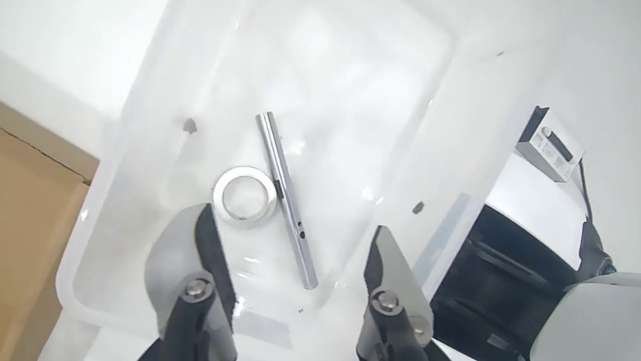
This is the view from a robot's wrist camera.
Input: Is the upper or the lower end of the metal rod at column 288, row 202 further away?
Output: the lower end
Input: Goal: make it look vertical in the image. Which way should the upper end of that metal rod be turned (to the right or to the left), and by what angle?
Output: turn it 16° to the right
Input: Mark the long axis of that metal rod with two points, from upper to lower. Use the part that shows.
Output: column 263, row 113 and column 312, row 288
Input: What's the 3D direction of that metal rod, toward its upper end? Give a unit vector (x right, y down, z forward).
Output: [-0.25, -0.96, -0.12]
